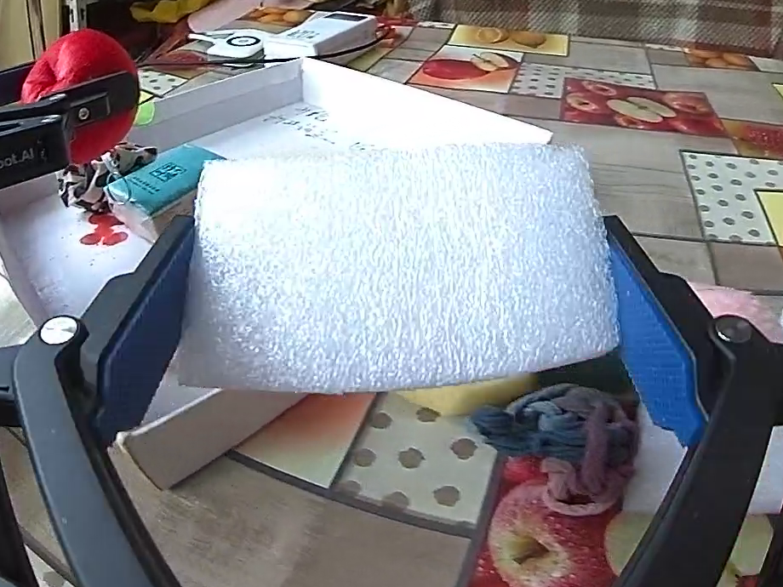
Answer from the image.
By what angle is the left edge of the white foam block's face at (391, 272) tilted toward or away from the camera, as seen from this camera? 0 degrees
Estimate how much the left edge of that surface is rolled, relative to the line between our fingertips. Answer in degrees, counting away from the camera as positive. 0
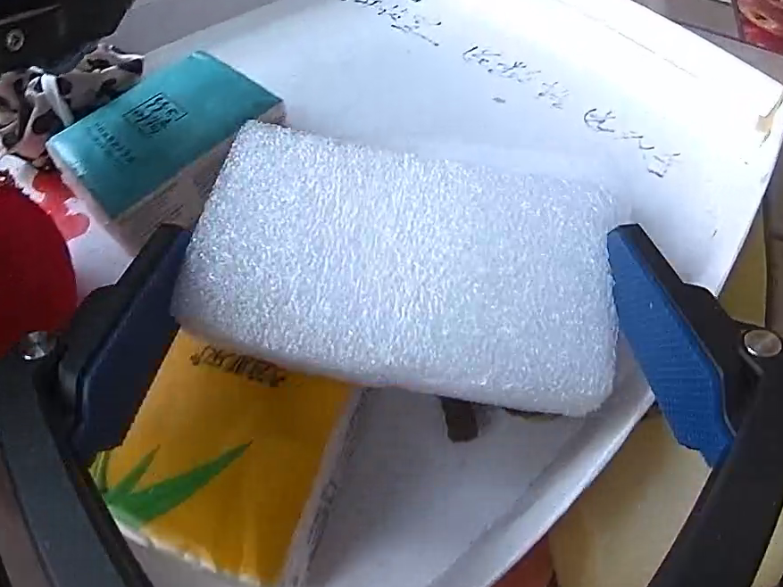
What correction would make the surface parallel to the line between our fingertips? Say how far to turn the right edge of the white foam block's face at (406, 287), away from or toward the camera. turn it toward the camera by 2 degrees
